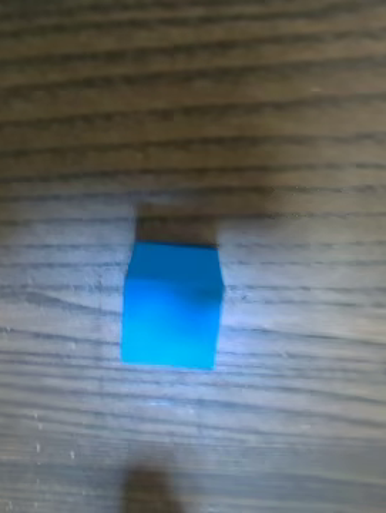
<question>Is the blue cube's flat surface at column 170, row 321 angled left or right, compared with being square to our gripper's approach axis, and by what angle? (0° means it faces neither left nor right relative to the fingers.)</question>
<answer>1° left.</answer>
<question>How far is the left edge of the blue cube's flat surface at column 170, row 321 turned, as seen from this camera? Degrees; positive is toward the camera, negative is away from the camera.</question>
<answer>-3</answer>
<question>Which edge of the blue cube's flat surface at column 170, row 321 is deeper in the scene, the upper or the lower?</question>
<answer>Lower.</answer>
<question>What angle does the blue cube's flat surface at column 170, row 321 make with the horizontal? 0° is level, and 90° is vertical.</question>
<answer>2°.</answer>
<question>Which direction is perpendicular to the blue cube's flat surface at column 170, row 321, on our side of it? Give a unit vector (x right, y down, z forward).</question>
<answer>(0.00, 0.30, -0.95)</answer>
